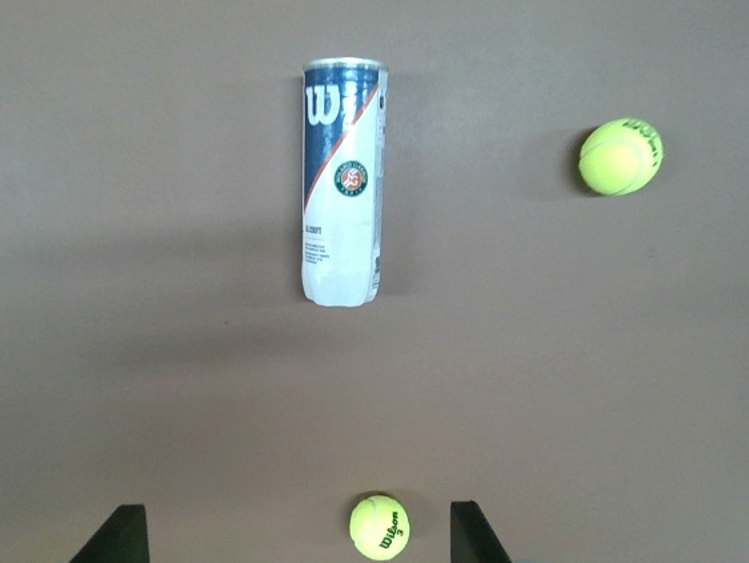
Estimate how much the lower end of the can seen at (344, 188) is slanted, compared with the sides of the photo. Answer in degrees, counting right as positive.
0
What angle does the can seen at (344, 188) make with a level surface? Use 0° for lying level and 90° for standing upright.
0 degrees
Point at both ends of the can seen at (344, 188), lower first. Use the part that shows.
(343, 306) and (345, 57)
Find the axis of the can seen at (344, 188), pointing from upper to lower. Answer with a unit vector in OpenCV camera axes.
[-0.02, 0.98, 0.22]
